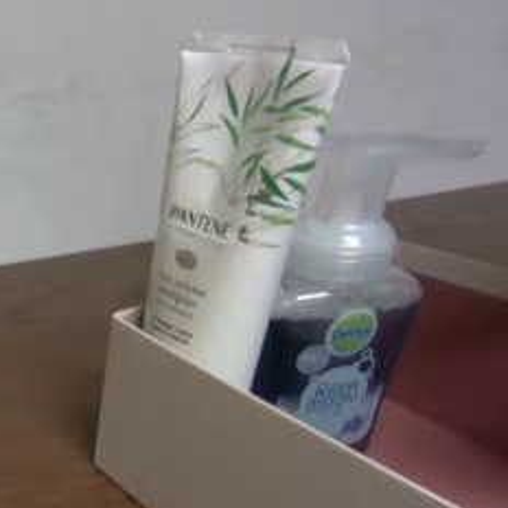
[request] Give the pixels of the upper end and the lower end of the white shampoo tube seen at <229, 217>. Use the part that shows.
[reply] <270, 30> and <194, 381>
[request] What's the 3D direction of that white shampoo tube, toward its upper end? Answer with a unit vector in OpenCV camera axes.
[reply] (0.16, -0.95, -0.26)
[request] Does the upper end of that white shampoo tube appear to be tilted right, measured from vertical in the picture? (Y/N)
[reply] Y
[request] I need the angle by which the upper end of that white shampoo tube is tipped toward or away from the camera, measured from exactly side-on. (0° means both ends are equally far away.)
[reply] 13 degrees toward
